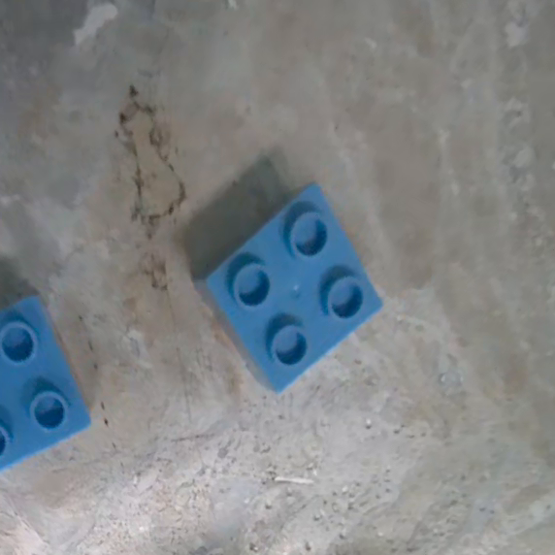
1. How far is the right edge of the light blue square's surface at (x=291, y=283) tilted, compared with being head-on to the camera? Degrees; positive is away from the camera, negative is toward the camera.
13
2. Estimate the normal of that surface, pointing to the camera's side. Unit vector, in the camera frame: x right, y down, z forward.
[0.21, -0.01, -0.98]
